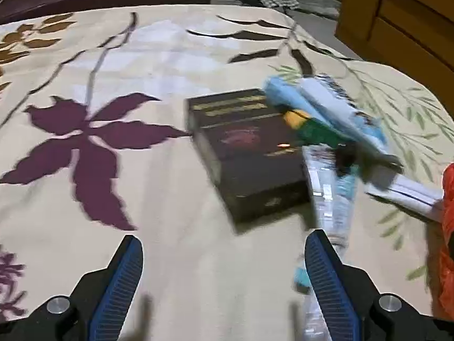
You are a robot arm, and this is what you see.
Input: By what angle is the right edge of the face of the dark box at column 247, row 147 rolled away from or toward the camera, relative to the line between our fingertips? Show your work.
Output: Normal (right, down, forward): [0.08, -0.68, -0.73]
Line between the fingertips: [1.00, 0.01, 0.03]
Result: 3 degrees away
